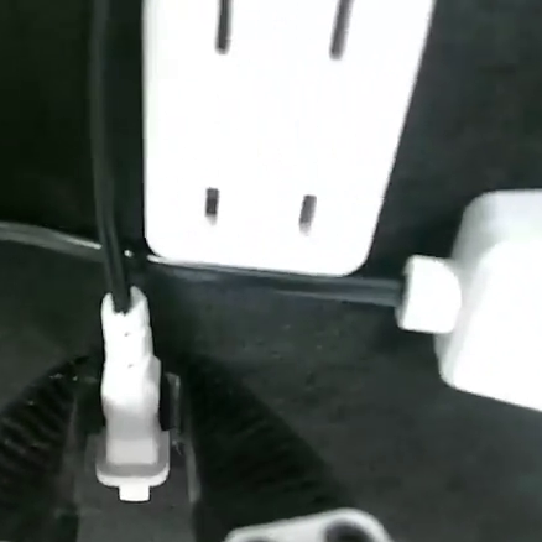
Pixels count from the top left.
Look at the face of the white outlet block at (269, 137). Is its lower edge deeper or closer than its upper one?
deeper
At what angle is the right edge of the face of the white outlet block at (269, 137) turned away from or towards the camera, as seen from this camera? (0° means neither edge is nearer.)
towards by 2°
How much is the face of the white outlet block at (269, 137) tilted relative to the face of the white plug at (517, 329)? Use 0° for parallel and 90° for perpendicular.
7°
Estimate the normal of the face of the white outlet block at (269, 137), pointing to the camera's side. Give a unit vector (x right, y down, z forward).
[-0.03, 0.56, -0.83]
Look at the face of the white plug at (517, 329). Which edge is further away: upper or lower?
lower
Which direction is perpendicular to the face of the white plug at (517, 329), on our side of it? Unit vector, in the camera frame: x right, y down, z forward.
[-0.13, 0.50, -0.86]
